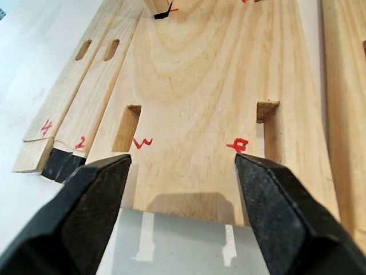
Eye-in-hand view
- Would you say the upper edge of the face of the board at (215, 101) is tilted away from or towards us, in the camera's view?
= Away from us.
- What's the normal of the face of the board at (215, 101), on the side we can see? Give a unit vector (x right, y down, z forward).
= (-0.23, -0.42, -0.88)
